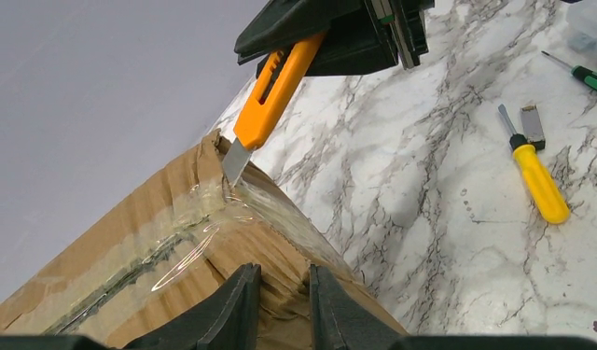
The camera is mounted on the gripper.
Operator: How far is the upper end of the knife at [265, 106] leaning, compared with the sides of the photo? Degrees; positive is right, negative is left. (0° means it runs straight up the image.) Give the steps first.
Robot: Ends: upper [313, 24]; lower [222, 181]
Result: 30
